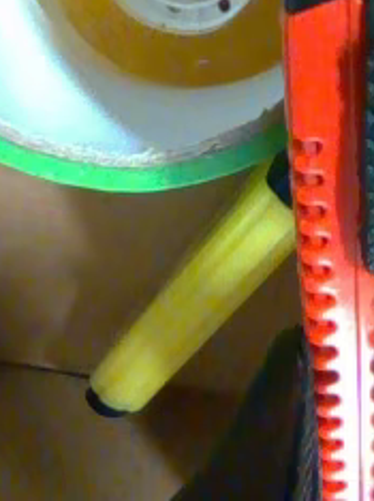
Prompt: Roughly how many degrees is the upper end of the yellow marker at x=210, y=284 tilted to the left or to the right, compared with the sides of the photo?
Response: 39° right

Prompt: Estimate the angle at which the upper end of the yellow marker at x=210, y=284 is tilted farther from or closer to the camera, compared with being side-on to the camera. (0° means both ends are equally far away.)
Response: 46° closer

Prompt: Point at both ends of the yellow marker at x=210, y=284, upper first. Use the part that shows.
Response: x=303, y=169 and x=103, y=415

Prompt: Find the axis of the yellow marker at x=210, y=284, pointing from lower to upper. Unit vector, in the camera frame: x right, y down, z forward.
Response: x=0.44, y=-0.59, z=-0.68

